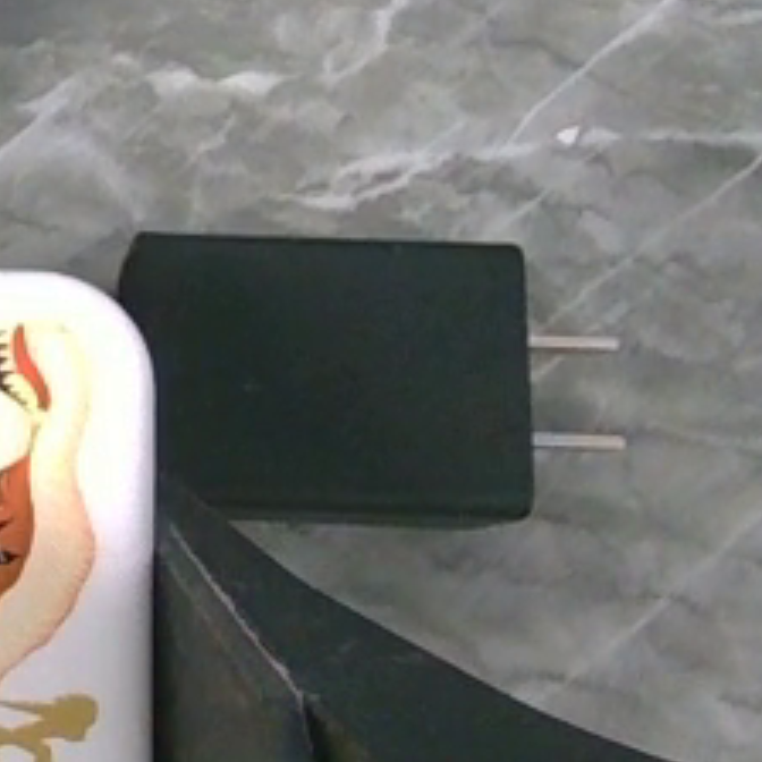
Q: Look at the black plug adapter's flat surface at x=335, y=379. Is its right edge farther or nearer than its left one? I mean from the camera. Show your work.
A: Normal (right, down, forward): x=0.26, y=-0.14, z=-0.95
Result: Farther
